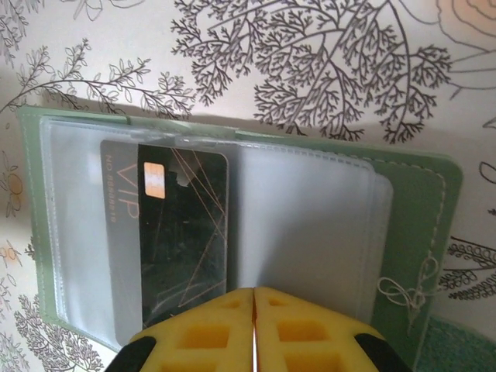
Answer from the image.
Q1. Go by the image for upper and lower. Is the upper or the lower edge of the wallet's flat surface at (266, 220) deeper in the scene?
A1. the lower edge

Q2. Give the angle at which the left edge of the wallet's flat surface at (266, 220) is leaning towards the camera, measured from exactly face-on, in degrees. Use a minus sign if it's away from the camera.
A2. -24

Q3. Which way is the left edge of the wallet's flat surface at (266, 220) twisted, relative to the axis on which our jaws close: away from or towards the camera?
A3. away from the camera

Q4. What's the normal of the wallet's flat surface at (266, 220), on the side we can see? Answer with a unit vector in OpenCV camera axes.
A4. (-0.44, 0.19, -0.88)

